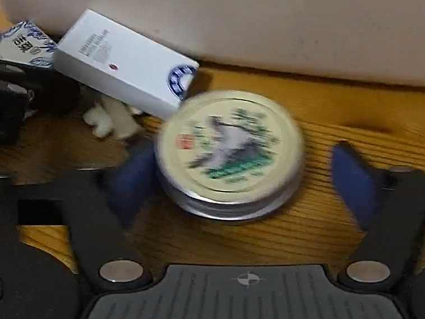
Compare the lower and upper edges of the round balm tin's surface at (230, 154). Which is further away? upper
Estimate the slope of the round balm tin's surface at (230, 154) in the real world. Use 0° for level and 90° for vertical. 4°
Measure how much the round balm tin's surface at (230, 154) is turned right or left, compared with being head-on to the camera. 1° left
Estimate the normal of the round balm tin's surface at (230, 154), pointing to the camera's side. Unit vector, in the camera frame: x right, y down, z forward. x=-0.05, y=-0.51, z=-0.86
